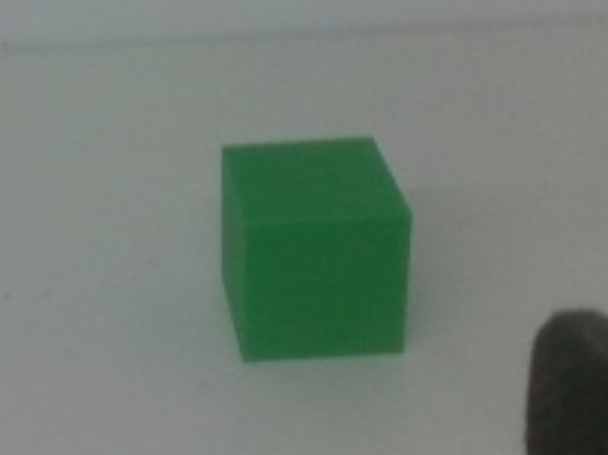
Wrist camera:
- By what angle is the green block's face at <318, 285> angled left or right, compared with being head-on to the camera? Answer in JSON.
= {"direction": "right", "degrees": 10}
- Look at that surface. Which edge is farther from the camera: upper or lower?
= Lower.
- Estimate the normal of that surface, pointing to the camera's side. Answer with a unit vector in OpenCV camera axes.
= [0.14, 0.55, -0.82]
